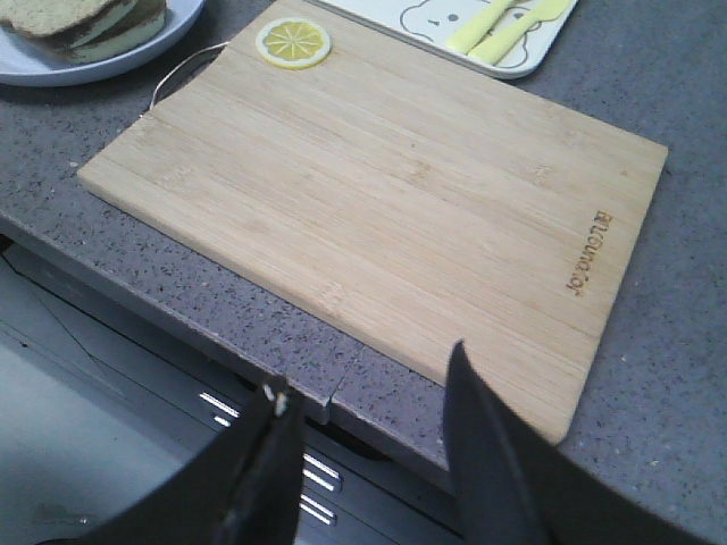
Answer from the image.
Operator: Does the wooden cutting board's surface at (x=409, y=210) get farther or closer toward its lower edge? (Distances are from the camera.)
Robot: closer
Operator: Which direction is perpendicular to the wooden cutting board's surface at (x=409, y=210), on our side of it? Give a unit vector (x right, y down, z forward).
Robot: x=0.06, y=-0.51, z=-0.86
